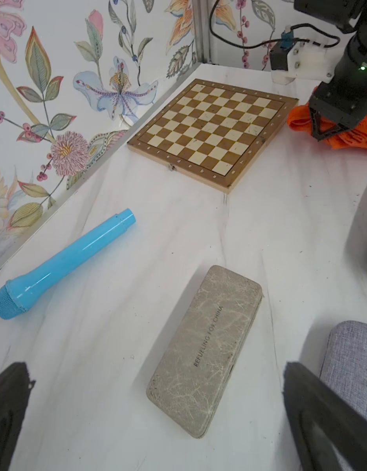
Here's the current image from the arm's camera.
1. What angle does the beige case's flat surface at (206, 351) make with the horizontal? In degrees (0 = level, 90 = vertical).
1 deg
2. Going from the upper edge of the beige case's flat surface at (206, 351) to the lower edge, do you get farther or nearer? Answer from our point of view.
Nearer
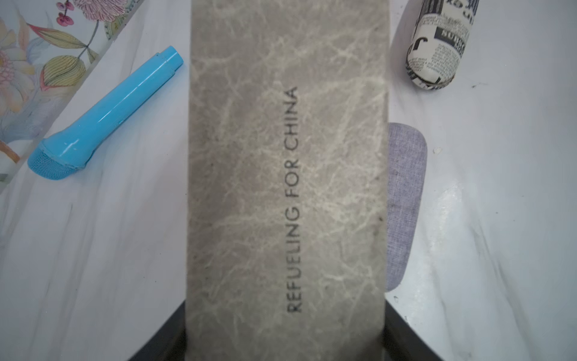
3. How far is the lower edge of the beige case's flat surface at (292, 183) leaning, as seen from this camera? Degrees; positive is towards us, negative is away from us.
-3
